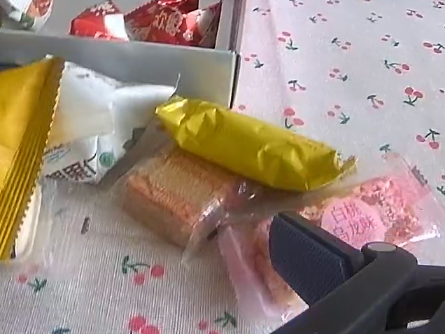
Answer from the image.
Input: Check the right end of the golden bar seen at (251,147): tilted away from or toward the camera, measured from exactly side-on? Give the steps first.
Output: Ends: right (347,183); left (155,112)
Axis, left to right (right, down, forward): [0.90, 0.36, -0.24]
Result: toward
